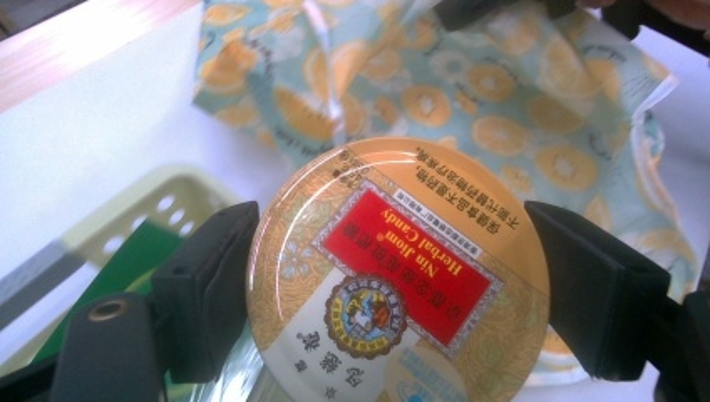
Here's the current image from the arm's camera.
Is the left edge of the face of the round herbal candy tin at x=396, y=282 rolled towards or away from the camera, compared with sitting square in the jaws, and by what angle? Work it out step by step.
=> Normal (right, down, forward): x=-0.01, y=-0.26, z=-0.97
Line between the fingertips: x=1.00, y=0.00, z=0.00
Result: Away from the camera by 1°
